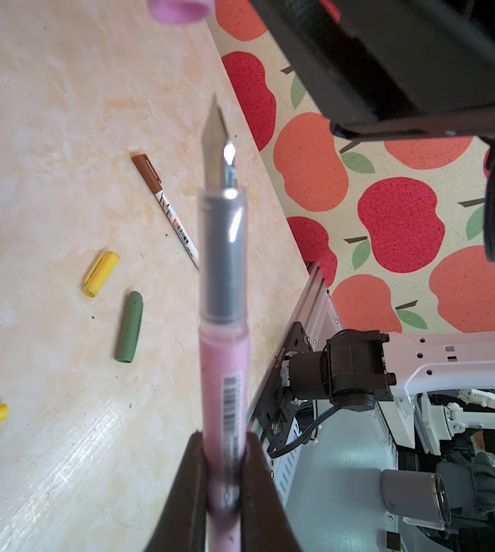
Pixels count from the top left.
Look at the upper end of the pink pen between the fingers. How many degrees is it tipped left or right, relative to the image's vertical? 1 degree left
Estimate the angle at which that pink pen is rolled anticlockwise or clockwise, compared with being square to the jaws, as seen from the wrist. 1 degree anticlockwise
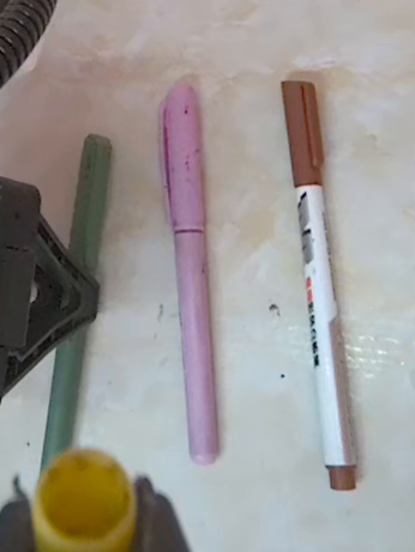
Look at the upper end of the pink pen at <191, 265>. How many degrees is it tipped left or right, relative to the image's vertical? 4 degrees left
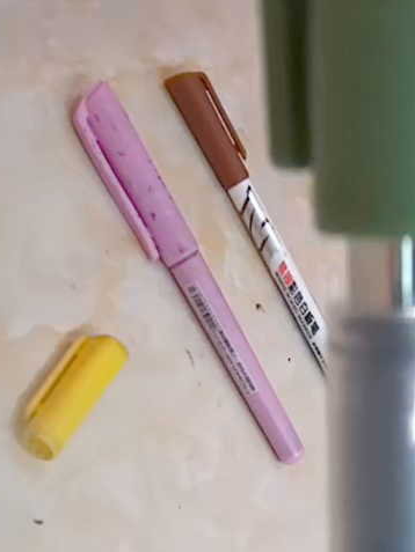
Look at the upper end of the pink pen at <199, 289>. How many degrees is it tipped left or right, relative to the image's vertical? 30 degrees left
